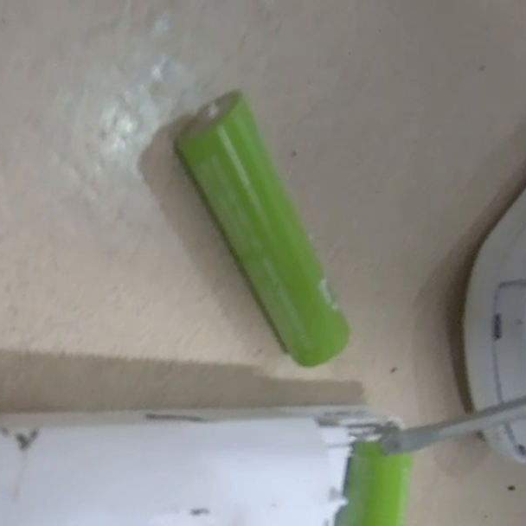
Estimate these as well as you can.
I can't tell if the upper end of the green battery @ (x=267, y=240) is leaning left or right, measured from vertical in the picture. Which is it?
Left.
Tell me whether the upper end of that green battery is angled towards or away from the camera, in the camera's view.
Towards.
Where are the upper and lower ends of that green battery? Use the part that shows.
(x=204, y=107) and (x=325, y=362)
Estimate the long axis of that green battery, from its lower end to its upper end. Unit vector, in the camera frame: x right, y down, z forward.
(-0.46, -0.79, -0.40)
